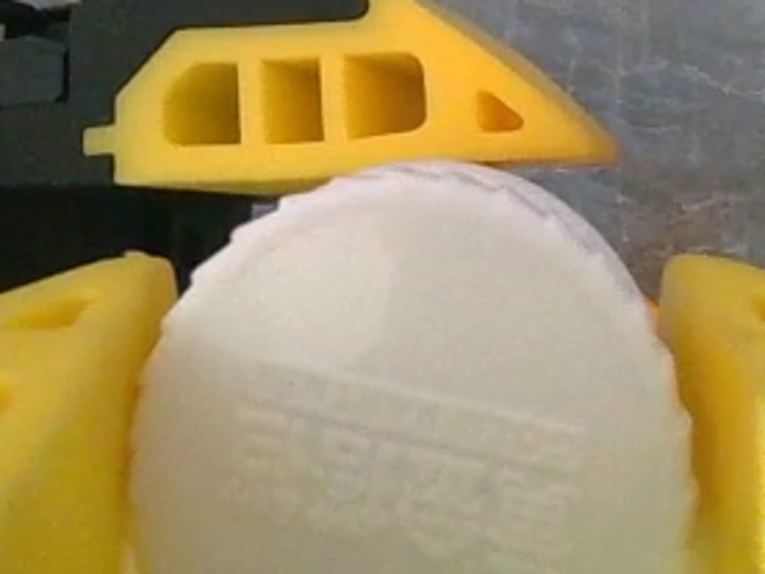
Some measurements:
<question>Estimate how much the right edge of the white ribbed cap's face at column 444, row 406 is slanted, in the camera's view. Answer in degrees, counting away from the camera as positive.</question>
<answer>5</answer>
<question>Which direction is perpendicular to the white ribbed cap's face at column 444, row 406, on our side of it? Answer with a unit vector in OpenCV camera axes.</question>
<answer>x=0.03, y=-0.03, z=-1.00</answer>
